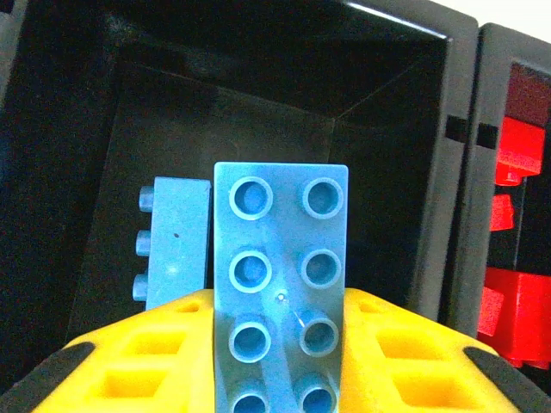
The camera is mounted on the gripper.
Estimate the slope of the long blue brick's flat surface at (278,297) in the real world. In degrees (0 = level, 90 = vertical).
9°

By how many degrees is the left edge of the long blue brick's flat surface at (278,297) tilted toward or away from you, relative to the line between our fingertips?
Toward me by 6°

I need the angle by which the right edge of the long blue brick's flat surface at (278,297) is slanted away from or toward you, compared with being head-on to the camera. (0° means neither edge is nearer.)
Away from me by 6°

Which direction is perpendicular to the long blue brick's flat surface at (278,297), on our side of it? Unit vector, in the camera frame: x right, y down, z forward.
(0.10, 0.05, -0.99)

